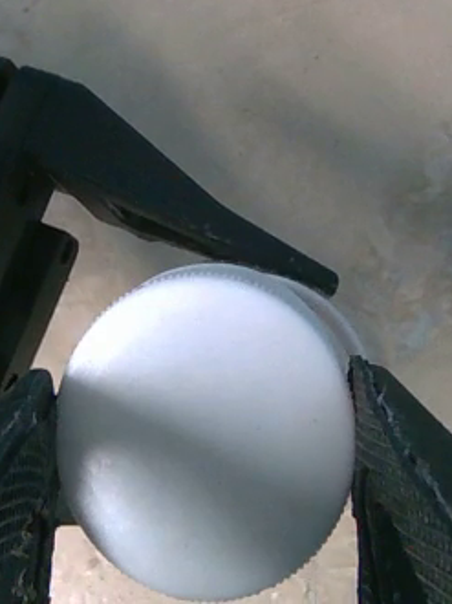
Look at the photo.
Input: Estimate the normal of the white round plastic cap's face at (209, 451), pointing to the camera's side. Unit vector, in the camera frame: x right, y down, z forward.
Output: [-0.09, 0.02, -1.00]
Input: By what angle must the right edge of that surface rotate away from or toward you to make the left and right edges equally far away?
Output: turn it away from me by 7 degrees
